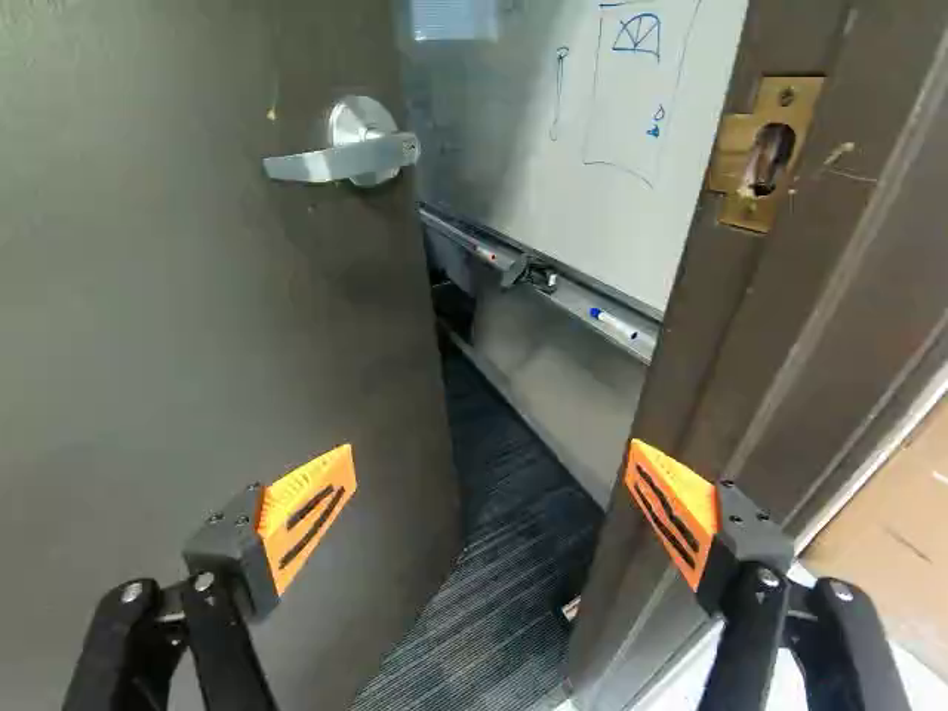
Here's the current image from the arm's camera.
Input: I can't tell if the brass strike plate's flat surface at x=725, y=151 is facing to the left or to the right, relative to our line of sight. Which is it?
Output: To the left.
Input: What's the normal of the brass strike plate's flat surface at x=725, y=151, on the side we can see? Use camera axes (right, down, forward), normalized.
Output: (-0.93, 0.25, -0.26)
